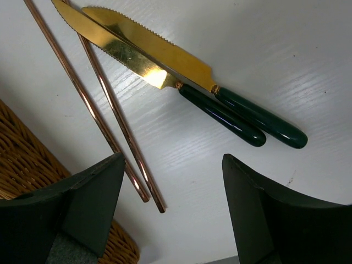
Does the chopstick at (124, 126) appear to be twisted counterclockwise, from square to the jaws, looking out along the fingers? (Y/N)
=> Y
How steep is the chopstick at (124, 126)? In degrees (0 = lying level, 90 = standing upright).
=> 1°.
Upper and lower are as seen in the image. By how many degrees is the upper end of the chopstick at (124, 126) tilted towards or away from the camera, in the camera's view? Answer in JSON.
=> {"direction": "towards", "degrees": 20}
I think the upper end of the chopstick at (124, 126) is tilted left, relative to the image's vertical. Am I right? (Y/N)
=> Y
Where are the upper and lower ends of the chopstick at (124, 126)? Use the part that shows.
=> (81, 32) and (164, 212)
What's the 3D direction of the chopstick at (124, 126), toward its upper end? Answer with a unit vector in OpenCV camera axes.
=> [-0.31, -0.87, -0.39]
